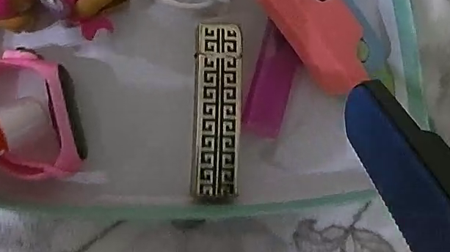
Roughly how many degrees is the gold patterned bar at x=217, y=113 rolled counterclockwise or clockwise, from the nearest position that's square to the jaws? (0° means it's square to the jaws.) Clockwise by 7°
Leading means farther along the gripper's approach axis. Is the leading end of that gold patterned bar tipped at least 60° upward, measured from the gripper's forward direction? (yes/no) No
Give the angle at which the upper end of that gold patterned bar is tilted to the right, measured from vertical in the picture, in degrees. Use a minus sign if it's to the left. 4
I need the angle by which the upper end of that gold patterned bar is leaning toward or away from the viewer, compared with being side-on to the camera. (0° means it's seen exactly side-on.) Away from the viewer by 7°
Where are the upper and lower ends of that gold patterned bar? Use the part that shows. x=222, y=23 and x=210, y=203
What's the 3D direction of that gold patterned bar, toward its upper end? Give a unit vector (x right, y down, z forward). x=0.05, y=-0.99, z=0.09
